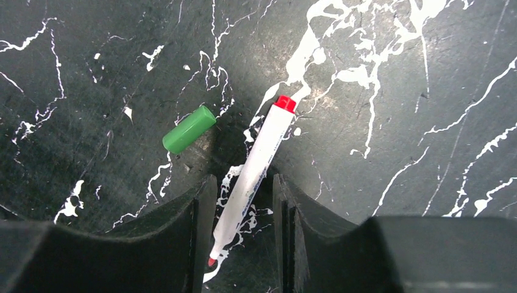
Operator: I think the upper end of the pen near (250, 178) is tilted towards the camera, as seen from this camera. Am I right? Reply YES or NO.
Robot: YES
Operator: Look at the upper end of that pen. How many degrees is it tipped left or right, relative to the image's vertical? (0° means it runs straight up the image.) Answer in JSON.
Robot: {"direction": "right", "degrees": 25}
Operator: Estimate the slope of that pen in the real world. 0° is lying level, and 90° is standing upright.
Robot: 1 degree
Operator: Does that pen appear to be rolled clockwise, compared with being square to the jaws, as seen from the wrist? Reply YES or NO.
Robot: YES
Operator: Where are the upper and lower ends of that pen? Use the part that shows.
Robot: (288, 97) and (208, 265)
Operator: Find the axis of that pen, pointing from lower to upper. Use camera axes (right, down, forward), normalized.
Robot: x=0.42, y=-0.89, z=-0.19
